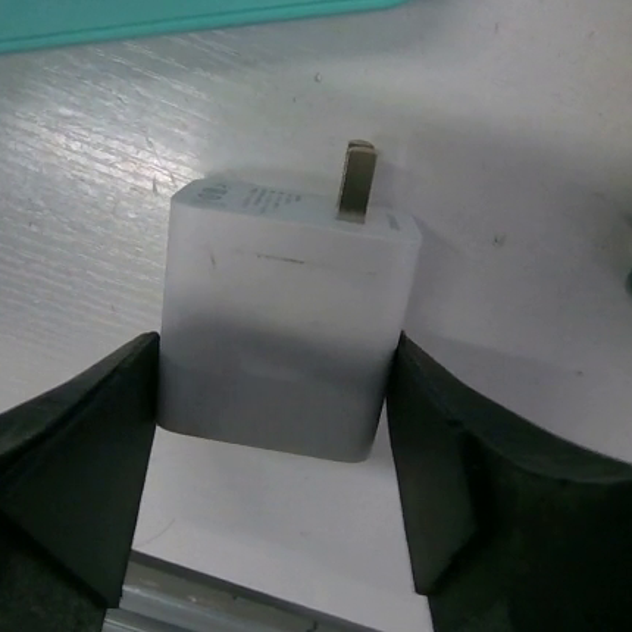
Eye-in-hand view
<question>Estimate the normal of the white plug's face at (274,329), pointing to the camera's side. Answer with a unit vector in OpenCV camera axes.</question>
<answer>x=-0.03, y=0.35, z=-0.94</answer>
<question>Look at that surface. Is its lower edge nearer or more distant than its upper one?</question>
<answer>More distant</answer>
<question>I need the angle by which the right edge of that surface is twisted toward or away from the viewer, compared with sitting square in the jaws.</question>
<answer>Toward the viewer by 3°</answer>
